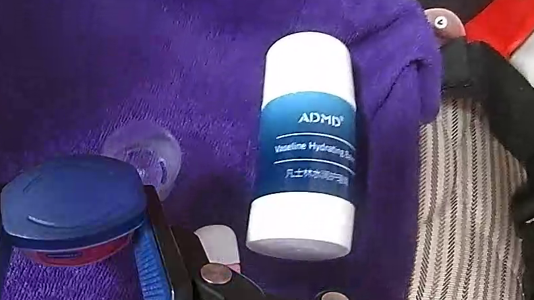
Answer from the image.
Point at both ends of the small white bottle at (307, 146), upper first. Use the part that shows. (303, 32) and (297, 259)
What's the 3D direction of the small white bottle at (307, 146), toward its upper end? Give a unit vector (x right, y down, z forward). x=0.06, y=-0.91, z=0.40
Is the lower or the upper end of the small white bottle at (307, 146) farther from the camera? Upper
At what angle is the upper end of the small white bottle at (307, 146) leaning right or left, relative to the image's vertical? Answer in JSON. {"direction": "right", "degrees": 2}
